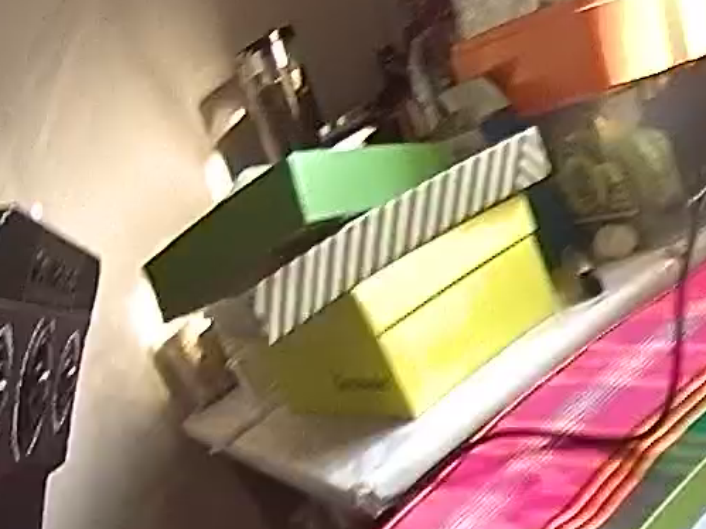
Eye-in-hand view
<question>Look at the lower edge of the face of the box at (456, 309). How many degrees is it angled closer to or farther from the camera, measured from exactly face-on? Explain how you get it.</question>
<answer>Normal (right, down, forward): x=0.41, y=-0.06, z=-0.91
Result: 1 degree closer to the camera</answer>
